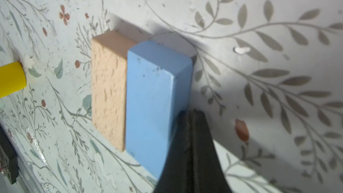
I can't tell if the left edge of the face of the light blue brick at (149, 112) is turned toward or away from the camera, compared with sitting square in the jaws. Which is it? Away.
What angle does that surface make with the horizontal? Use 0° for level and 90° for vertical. 1 degree.
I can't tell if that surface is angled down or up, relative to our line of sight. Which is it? Down.
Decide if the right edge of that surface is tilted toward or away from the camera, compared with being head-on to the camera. Toward.
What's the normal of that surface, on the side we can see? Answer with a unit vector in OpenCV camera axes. x=-0.59, y=0.48, z=-0.65
